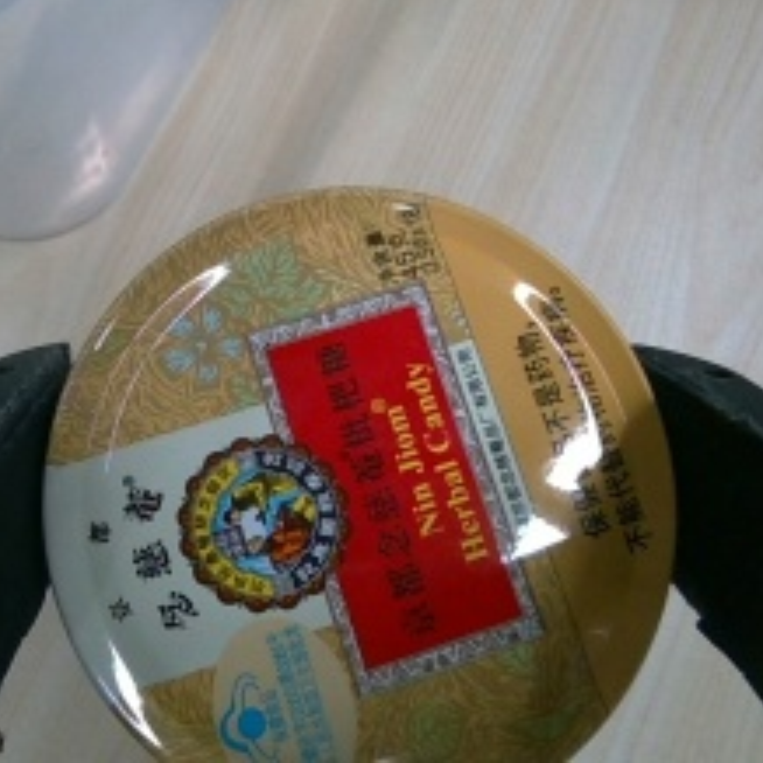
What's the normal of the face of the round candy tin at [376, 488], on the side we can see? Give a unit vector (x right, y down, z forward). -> (0.16, -0.07, -0.98)
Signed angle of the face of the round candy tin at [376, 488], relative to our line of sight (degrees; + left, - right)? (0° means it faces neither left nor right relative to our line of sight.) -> -9
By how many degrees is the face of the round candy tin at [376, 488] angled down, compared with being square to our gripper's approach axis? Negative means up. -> -24
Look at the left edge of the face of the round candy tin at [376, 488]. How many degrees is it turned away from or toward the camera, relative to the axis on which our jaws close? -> 2 degrees toward.
